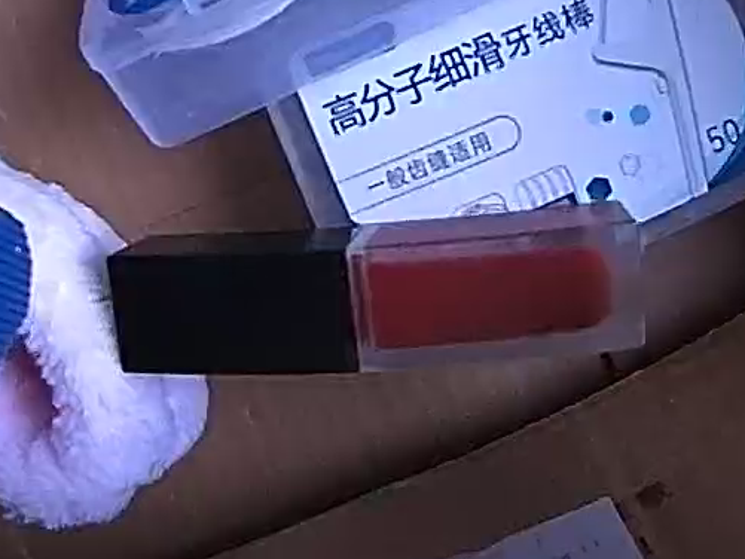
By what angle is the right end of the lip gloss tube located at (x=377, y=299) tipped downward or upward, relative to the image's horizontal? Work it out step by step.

Ends: right (x=643, y=268); left (x=109, y=311)
Result: 5 degrees up.

